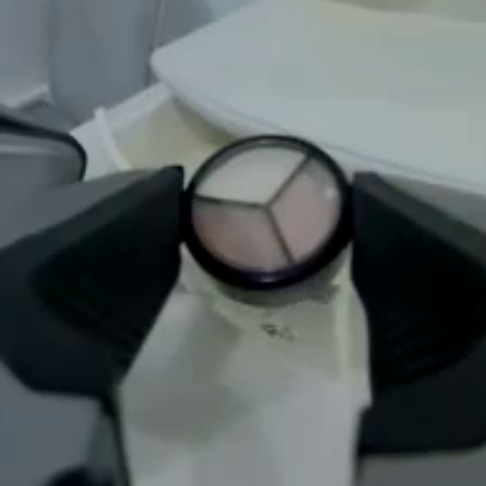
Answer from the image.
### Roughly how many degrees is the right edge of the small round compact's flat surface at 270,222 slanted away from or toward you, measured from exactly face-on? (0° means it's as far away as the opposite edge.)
1 degree toward

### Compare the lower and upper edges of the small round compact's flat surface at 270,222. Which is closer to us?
lower

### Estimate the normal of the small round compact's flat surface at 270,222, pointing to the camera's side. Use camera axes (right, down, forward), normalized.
[-0.08, -0.13, -0.99]

